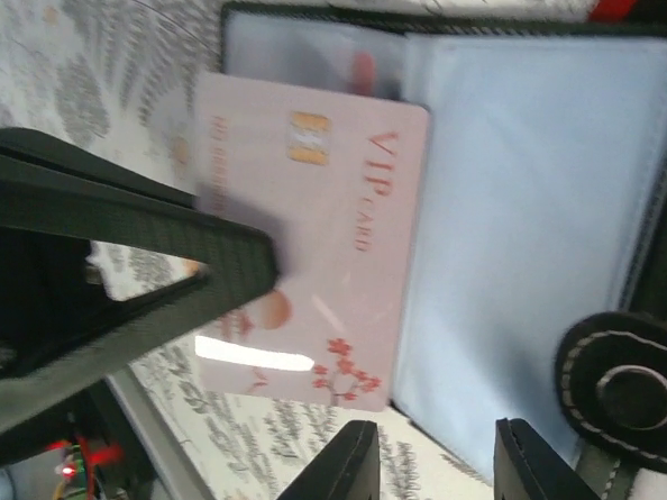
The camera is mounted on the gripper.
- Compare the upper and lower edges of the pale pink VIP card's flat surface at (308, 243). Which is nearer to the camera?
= Upper.
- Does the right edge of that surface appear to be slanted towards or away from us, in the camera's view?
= Towards.
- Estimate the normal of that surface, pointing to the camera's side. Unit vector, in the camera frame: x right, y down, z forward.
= [-0.21, 0.29, -0.93]
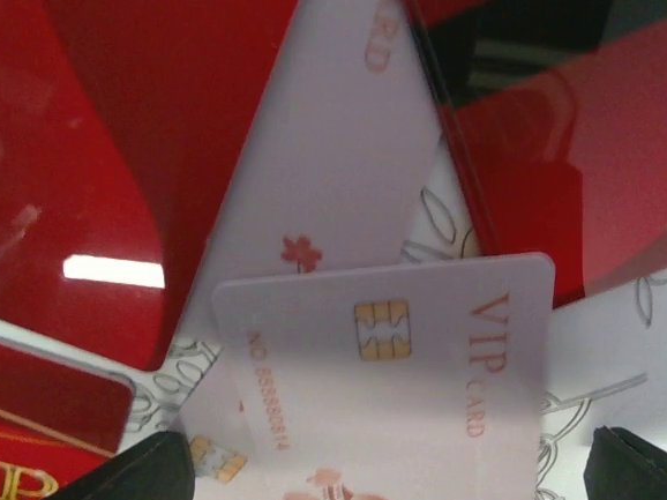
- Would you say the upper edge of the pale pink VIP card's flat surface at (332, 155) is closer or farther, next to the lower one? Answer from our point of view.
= Closer.
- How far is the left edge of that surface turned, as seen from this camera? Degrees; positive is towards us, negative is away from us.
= -3
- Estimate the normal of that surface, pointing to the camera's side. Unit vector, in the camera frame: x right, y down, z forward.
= [-0.05, 0.41, -0.91]
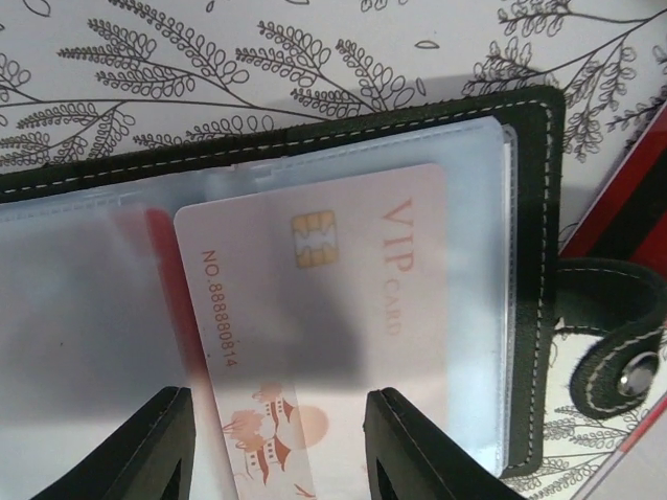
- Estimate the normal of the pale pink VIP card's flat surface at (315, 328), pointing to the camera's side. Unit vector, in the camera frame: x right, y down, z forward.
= [0.26, 0.32, -0.91]
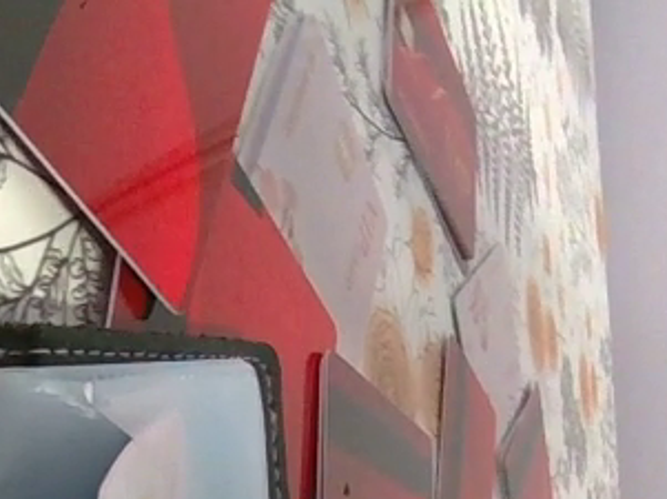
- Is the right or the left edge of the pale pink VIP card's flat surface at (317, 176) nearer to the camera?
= Left.
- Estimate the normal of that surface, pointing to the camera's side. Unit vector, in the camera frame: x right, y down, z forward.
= [0.93, -0.18, -0.32]
